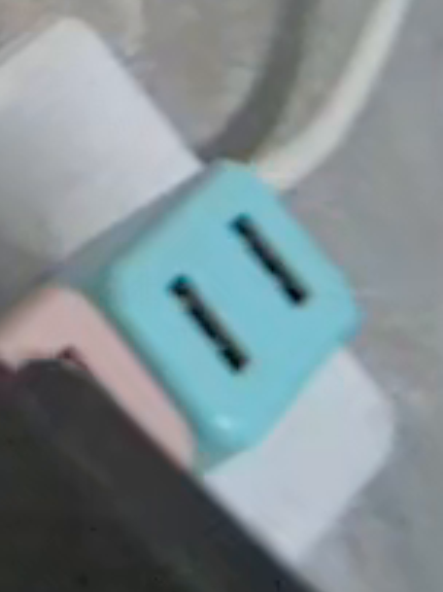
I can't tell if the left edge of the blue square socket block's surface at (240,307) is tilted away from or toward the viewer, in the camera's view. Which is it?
Toward
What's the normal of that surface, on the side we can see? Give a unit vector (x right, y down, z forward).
(0.64, -0.38, -0.66)
